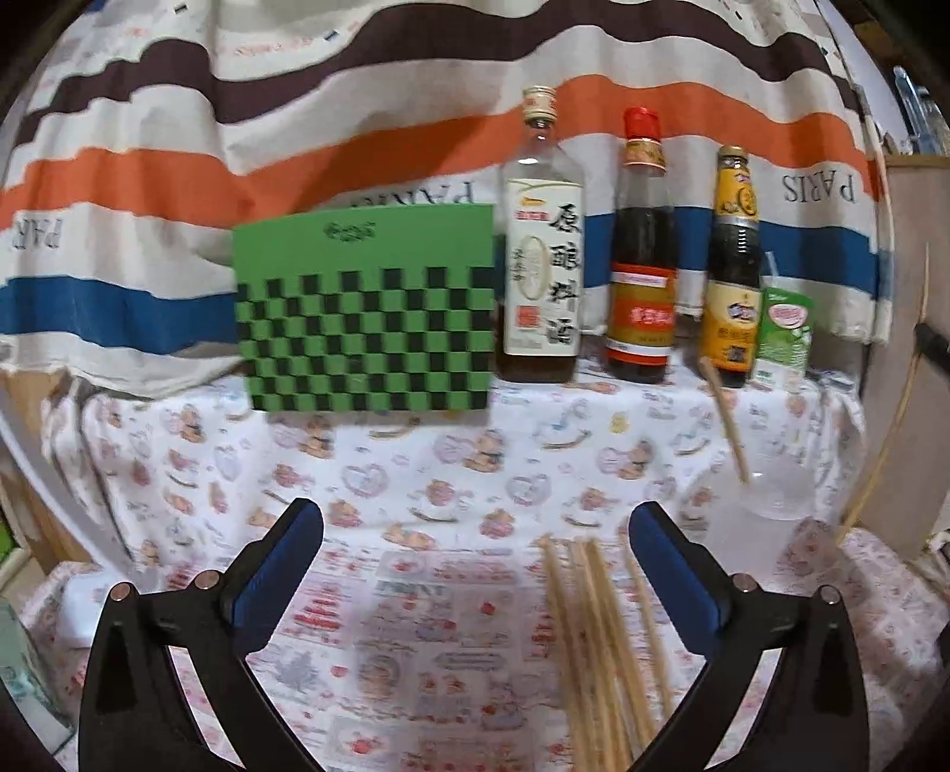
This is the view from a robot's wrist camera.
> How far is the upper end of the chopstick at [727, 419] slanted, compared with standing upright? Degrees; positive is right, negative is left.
-29
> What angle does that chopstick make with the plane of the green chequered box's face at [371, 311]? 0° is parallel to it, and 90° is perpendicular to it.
4°
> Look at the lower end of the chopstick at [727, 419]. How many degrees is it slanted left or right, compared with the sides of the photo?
19° right
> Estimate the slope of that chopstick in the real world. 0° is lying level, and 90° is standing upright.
52°
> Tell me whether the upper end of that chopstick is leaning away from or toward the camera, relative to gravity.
toward
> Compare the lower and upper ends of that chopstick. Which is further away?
lower
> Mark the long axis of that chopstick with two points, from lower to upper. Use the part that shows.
[747, 484] and [703, 356]
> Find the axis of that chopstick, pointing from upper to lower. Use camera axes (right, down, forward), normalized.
[0.61, 0.75, 0.25]
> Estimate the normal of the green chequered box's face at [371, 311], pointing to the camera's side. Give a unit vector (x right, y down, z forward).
[0.07, 0.34, -0.94]
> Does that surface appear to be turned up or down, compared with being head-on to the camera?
down
